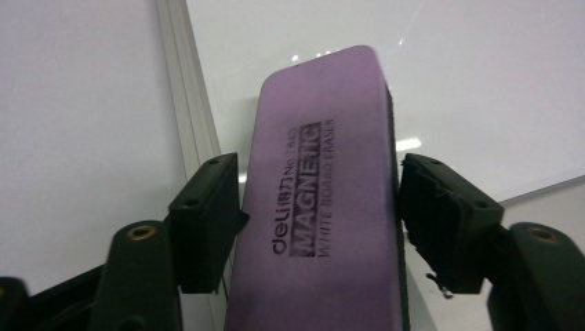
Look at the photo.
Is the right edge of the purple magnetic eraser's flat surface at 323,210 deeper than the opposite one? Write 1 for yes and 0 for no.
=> 0
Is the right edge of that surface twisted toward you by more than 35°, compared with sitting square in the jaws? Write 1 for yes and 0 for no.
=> 0
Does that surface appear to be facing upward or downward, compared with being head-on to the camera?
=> Upward
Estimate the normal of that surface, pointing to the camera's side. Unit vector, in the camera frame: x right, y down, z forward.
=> [-0.42, -0.41, -0.81]
